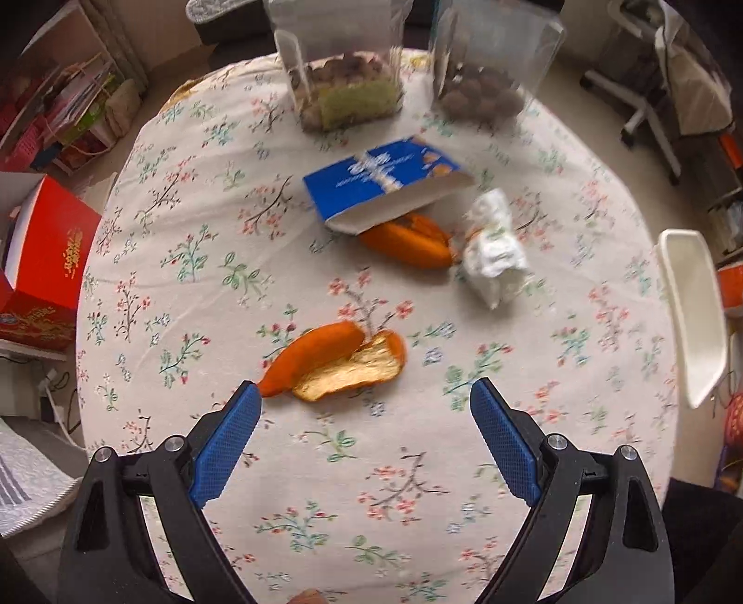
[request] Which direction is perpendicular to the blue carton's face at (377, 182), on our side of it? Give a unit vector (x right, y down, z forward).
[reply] [-0.18, -0.47, -0.86]
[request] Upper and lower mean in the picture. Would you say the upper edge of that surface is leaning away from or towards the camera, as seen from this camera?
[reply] Away from the camera.
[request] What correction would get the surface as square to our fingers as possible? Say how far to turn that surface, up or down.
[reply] Turn it 43 deg down.
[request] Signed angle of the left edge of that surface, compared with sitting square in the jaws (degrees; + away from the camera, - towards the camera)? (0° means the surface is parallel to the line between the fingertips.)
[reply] 12
